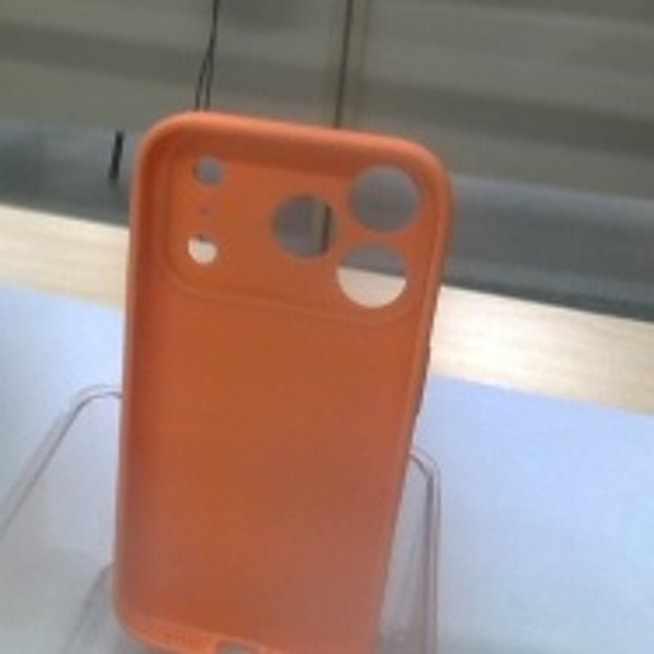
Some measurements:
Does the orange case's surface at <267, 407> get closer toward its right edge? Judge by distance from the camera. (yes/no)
yes
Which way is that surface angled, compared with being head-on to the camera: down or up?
down
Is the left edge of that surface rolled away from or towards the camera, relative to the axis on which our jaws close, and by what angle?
away by 10 degrees
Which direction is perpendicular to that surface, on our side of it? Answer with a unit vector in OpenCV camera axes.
(-0.11, 0.35, -0.93)
